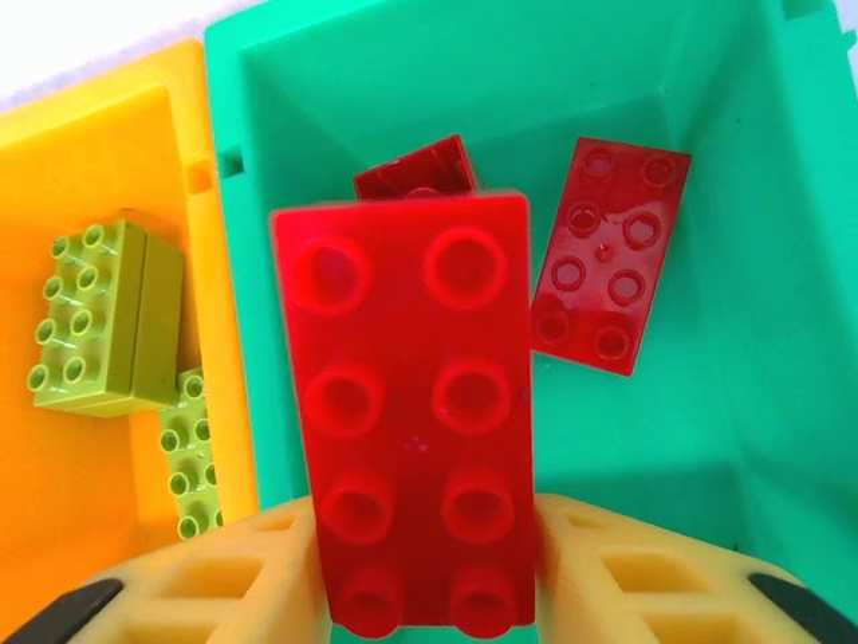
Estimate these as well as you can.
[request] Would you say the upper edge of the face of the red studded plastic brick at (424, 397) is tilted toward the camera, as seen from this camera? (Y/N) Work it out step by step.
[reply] Normal (right, down, forward): x=-0.04, y=0.27, z=-0.96
Result: Y
